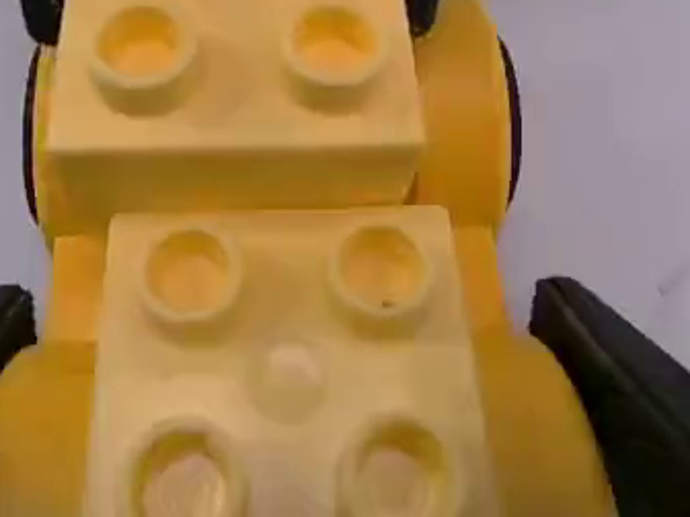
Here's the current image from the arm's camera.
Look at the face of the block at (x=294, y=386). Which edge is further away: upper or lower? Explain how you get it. Normal (right, down, forward): (0.10, -0.38, -0.92)
Result: upper
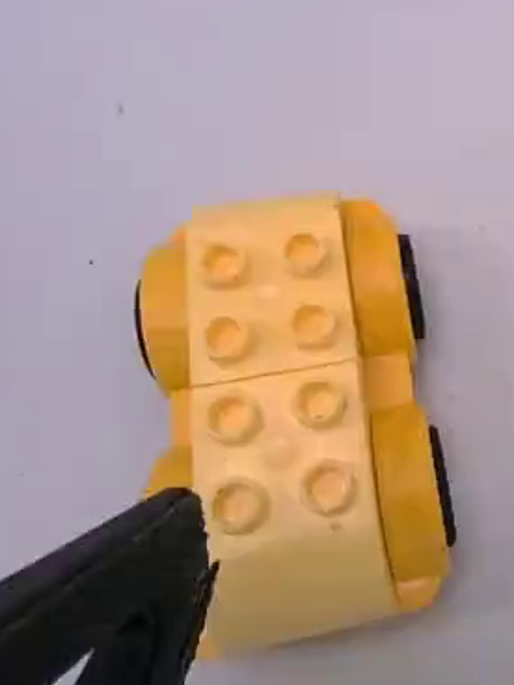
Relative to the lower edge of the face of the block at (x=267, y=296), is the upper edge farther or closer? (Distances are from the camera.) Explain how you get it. Normal (right, down, forward): (-0.21, -0.34, -0.92)
Result: farther
